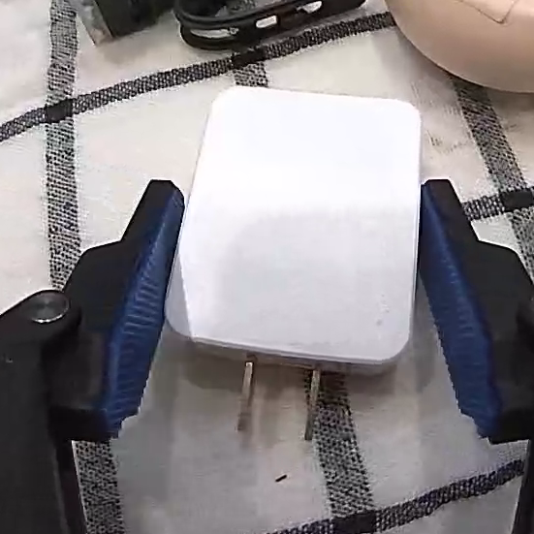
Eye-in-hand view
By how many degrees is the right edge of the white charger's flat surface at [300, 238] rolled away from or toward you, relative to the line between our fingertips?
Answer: 2 degrees toward me
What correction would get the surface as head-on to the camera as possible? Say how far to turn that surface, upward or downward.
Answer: turn it 17 degrees downward
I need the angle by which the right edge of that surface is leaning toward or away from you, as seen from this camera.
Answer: 1 degree toward me
